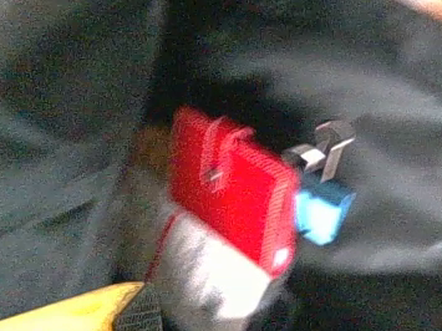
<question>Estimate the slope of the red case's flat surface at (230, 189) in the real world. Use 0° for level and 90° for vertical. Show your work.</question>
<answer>Normal (right, down, forward): [-0.77, 0.30, -0.56]
Up: [-0.73, 0.02, -0.68]
Result: 18°</answer>
